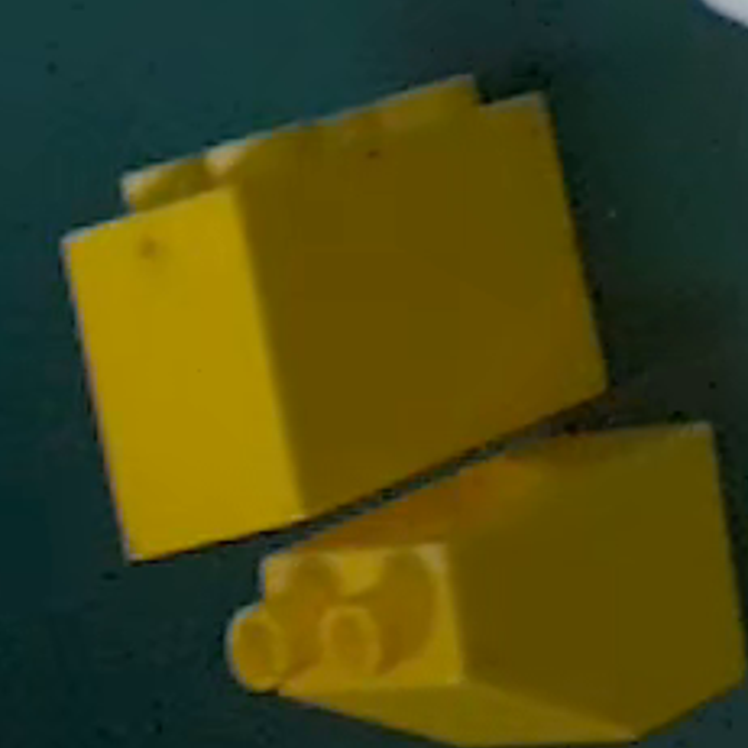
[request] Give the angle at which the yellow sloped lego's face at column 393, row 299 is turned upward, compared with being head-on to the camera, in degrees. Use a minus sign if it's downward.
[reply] 5
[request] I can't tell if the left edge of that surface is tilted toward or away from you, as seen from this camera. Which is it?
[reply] toward
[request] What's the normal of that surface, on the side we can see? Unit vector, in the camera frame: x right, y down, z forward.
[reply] x=0.36, y=-0.06, z=-0.93
